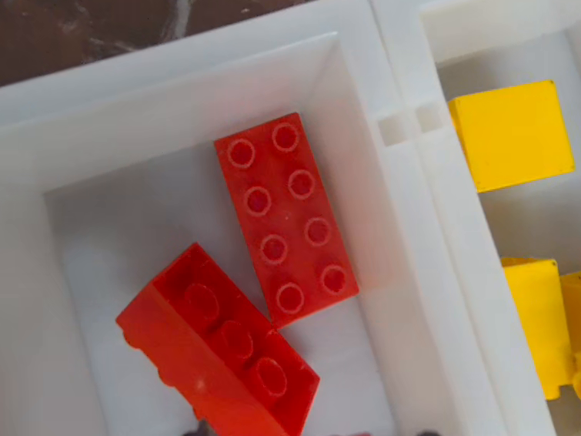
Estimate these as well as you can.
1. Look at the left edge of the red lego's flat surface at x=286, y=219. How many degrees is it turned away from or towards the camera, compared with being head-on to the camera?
towards the camera by 2°
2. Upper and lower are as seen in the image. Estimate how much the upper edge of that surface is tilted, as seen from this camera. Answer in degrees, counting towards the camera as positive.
-1
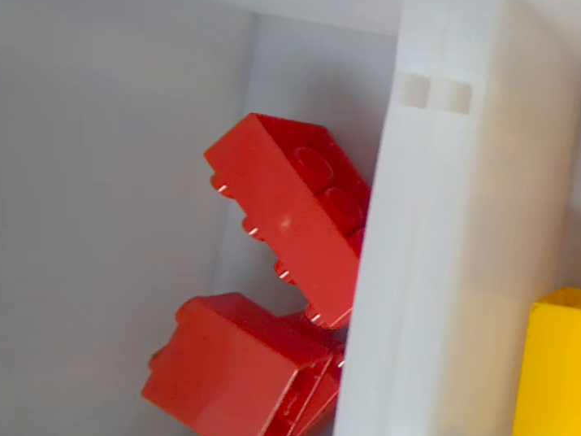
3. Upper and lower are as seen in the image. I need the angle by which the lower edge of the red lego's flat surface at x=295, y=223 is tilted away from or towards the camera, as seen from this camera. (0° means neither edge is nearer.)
away from the camera by 2°
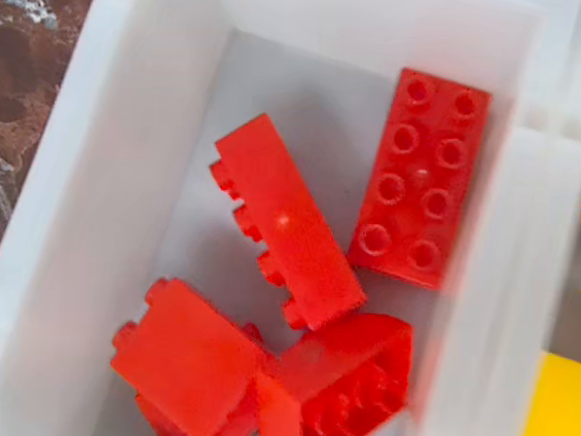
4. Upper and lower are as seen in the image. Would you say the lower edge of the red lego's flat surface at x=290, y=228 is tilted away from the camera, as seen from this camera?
no
